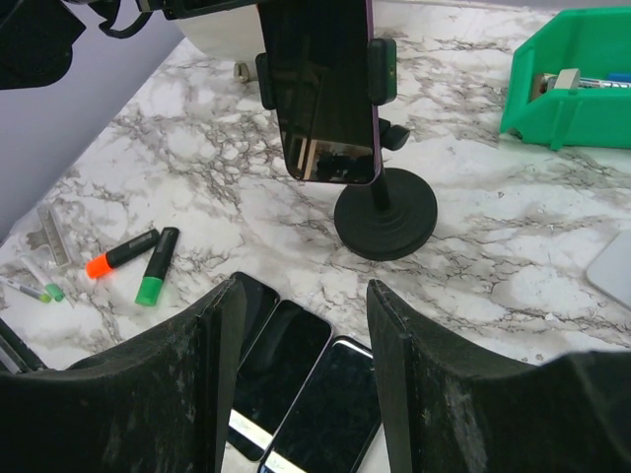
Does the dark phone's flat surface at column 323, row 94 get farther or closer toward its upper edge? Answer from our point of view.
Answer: Closer
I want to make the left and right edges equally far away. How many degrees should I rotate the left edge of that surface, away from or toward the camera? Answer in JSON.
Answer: {"turn": "toward", "degrees": 25}
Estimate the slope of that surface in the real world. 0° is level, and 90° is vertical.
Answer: 58°
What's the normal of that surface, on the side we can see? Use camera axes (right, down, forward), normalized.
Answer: (-0.43, 0.50, -0.75)
